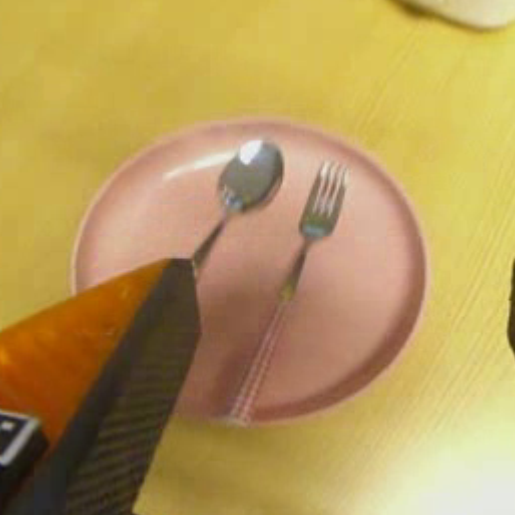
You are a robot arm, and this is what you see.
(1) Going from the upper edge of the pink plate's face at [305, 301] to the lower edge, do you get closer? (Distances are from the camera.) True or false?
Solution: true
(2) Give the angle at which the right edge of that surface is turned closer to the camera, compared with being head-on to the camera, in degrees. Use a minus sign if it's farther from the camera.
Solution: 5
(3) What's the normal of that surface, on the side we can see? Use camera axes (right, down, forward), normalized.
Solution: [-0.15, -0.28, -0.95]
